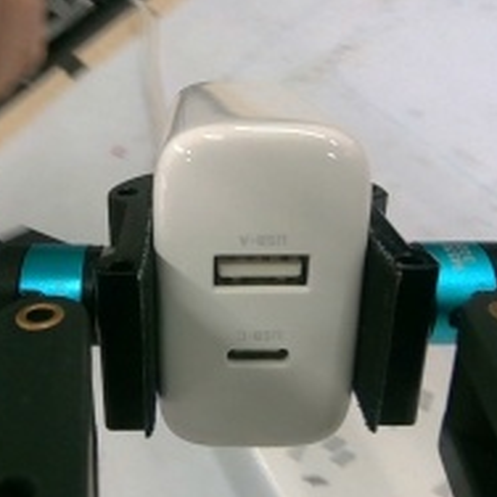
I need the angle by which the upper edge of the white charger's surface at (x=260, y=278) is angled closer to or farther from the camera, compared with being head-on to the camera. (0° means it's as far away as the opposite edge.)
Closer by 23 degrees

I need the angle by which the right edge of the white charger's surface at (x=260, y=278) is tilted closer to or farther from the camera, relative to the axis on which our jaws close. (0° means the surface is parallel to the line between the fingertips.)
Closer by 1 degree

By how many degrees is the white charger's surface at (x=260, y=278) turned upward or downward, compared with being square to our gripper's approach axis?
Up by 4 degrees

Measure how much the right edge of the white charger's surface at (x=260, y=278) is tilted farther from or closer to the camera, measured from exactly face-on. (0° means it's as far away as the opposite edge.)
Farther by 7 degrees

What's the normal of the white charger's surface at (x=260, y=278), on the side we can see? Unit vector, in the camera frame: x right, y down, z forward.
x=0.09, y=0.34, z=-0.93

